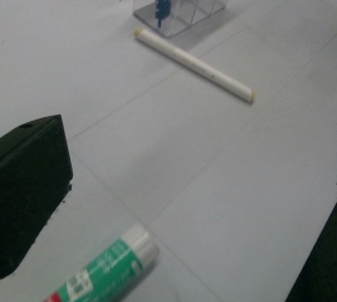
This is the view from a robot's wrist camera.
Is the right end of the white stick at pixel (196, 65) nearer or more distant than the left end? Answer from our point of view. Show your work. Ends: right (255, 98); left (135, 30)
Axis, left to right (right, down, forward): x=0.85, y=0.51, z=-0.13
Result: nearer
